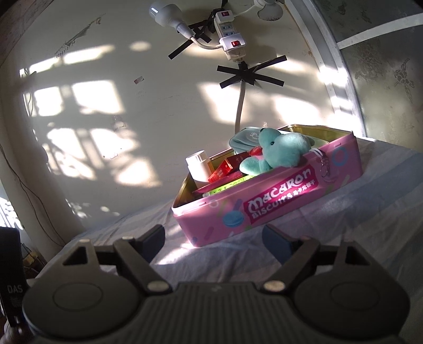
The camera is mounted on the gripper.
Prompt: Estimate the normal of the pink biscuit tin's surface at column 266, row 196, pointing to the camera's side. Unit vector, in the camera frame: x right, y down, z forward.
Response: (-0.03, 0.26, -0.96)

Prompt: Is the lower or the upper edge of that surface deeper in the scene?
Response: The lower edge

